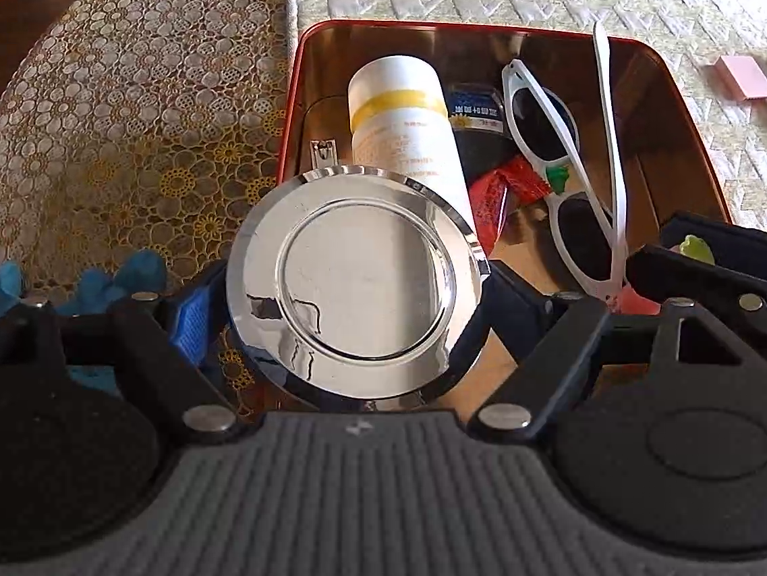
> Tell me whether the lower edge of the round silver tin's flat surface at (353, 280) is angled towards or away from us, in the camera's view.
towards
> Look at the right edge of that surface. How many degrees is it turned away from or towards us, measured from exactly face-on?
6 deg away
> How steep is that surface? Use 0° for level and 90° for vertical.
9 deg
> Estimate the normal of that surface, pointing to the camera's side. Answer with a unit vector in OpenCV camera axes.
[0.15, -0.24, -0.96]
